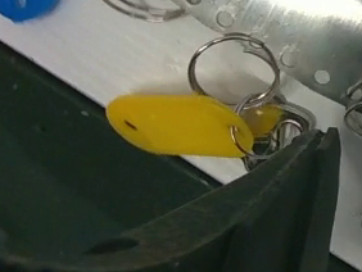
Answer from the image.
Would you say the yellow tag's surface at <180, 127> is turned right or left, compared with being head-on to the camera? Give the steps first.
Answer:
Normal (right, down, forward): (-0.46, 0.60, -0.66)
Result: left
